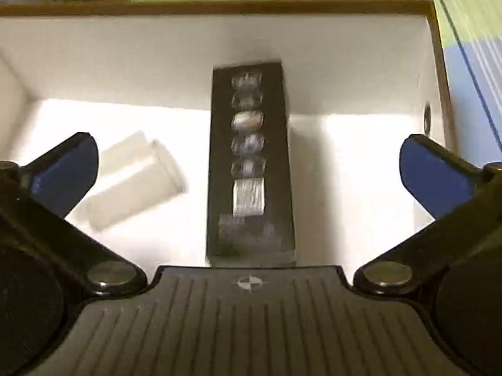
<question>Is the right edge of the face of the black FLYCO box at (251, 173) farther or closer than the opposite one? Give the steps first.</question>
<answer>Normal (right, down, forward): [-0.15, -0.43, -0.89]
Result: closer</answer>
